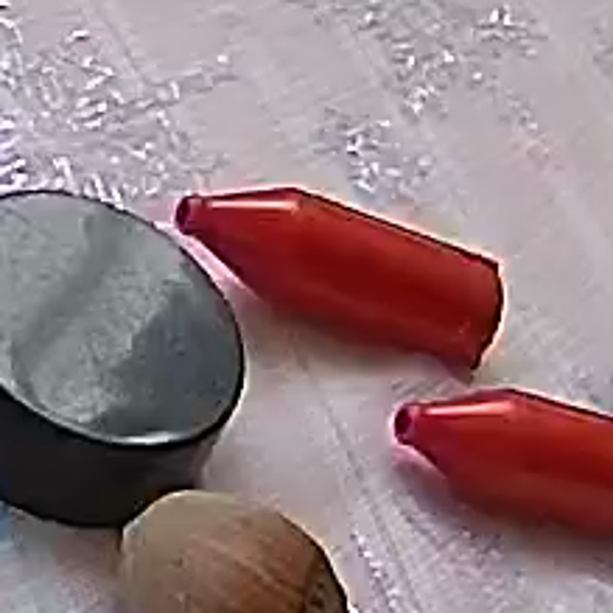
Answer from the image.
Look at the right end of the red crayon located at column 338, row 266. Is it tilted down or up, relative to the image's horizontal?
down
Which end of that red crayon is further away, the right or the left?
right
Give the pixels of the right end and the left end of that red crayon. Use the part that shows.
column 497, row 325 and column 177, row 209
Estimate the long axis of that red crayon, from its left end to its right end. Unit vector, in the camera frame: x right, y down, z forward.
[0.83, 0.27, 0.49]
